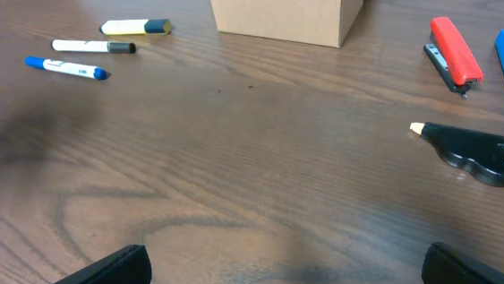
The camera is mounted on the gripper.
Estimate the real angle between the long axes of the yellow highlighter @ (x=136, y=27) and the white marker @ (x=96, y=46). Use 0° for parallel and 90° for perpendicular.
2°
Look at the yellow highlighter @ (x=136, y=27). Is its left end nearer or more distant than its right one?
more distant
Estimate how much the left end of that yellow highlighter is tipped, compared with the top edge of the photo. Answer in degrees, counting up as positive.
-2
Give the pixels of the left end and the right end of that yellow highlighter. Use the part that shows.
(x=99, y=28) and (x=171, y=25)
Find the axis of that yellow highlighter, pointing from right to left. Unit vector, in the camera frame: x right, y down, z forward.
x=-0.95, y=-0.05, z=0.30
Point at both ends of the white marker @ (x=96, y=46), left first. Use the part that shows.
(x=51, y=45) and (x=135, y=47)
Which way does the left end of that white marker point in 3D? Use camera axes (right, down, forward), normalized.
x=-0.95, y=-0.09, z=0.29
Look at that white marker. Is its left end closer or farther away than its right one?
farther away
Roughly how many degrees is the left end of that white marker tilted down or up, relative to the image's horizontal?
2° up
